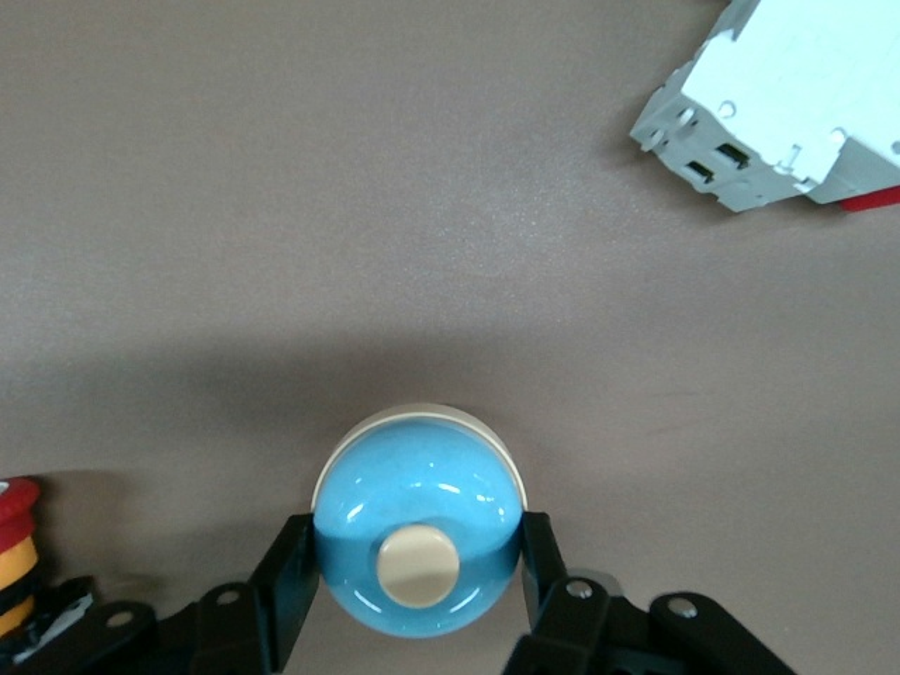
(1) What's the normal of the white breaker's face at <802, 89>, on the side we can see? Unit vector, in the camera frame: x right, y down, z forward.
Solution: x=0.04, y=0.06, z=-1.00
